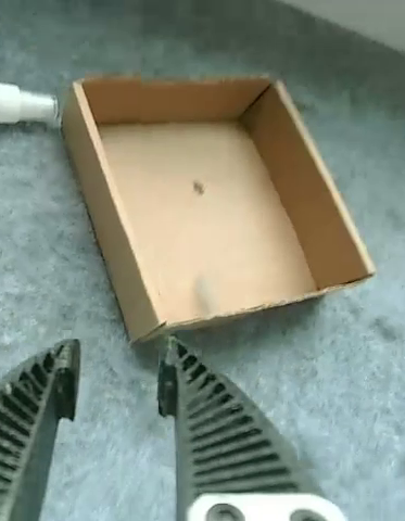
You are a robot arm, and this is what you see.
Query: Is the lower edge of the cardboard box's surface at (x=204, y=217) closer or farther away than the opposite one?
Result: closer
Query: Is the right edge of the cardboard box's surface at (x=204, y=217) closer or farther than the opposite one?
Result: farther
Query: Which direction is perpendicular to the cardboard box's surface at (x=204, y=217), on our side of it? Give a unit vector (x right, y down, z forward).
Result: (0.46, -0.38, -0.80)
